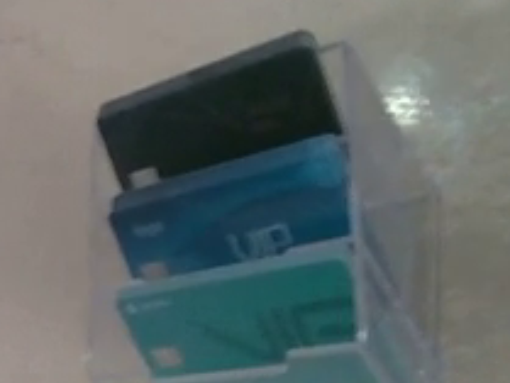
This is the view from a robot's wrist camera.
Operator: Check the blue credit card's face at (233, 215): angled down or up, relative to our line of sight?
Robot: Down.
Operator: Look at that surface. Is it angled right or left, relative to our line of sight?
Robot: Left.
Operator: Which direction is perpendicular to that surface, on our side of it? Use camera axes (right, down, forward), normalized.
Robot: [-0.40, 0.30, -0.87]
